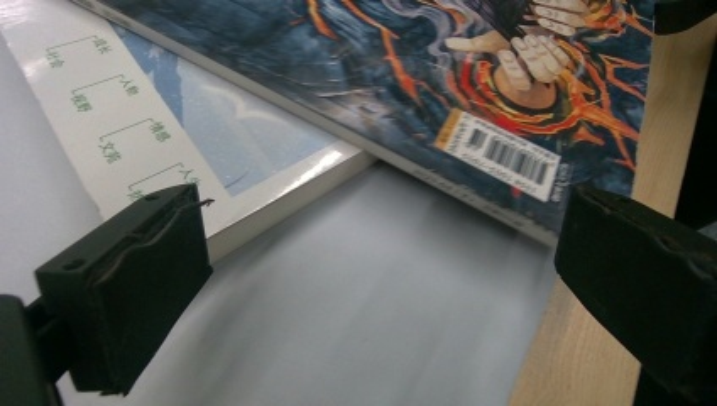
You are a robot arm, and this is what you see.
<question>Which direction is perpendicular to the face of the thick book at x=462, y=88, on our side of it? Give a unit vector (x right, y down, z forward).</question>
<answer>[0.12, -0.43, -0.89]</answer>
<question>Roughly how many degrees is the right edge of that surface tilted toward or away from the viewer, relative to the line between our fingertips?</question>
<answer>Away from the viewer by 7°</answer>
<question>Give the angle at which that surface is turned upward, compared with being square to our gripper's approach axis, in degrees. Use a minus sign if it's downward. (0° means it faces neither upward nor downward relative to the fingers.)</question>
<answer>44</answer>
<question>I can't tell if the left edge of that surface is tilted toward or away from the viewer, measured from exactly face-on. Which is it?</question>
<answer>Toward the viewer</answer>
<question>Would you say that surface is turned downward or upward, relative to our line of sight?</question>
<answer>Upward</answer>
